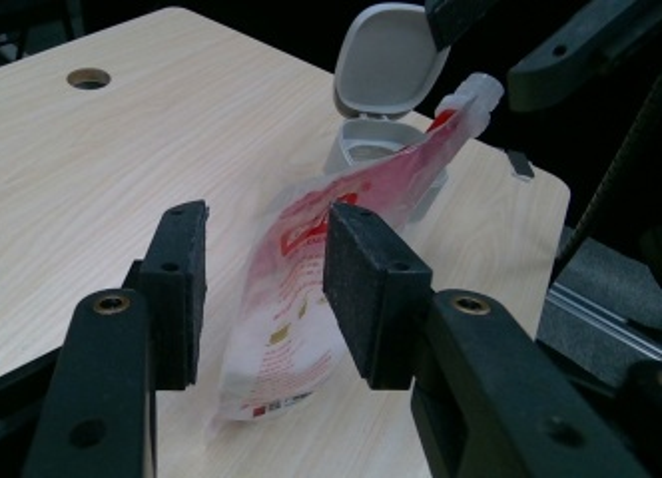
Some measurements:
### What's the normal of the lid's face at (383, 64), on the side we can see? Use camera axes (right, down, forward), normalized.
[0.26, 0.74, -0.62]

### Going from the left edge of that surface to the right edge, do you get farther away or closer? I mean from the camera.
farther away

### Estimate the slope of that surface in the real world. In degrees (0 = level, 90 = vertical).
88 degrees

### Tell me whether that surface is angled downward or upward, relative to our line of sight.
down

